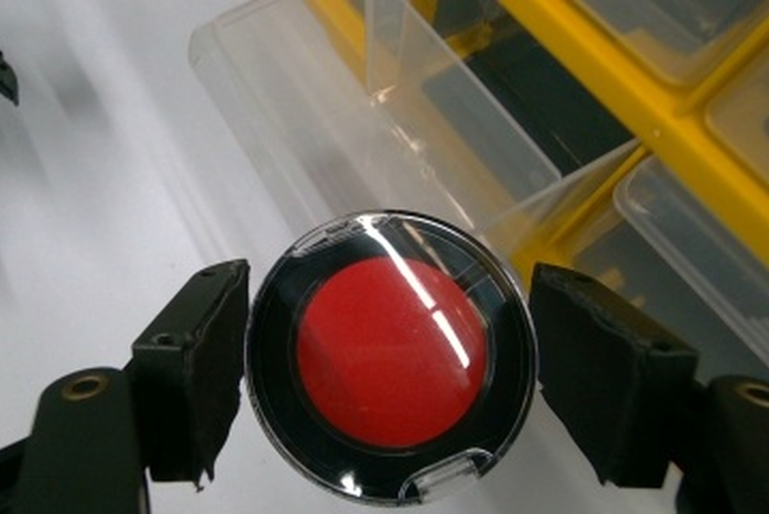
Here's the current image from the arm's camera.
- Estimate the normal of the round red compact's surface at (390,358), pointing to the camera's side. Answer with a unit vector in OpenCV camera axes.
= x=0.07, y=-0.27, z=-0.96
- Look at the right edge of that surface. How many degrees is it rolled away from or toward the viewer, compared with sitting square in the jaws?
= 1° toward the viewer
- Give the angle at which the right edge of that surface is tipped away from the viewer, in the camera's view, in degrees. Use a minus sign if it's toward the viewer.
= 5
